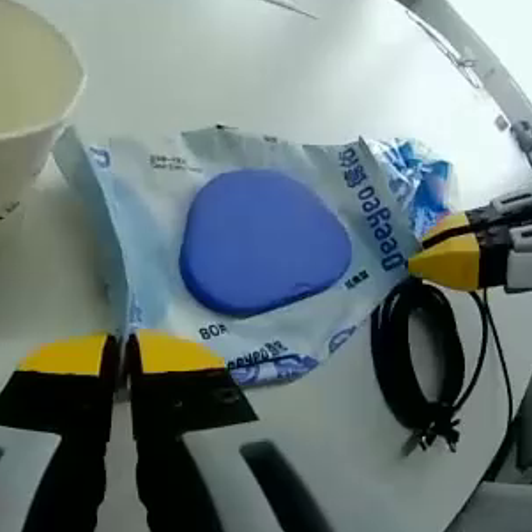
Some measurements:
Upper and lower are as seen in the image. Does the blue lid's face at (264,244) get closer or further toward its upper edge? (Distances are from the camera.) Further
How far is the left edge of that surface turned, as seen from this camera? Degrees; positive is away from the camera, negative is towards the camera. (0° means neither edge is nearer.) -38
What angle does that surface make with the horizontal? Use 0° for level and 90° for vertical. 9 degrees
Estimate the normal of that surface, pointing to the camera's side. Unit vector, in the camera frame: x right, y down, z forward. (0.59, -0.24, -0.77)
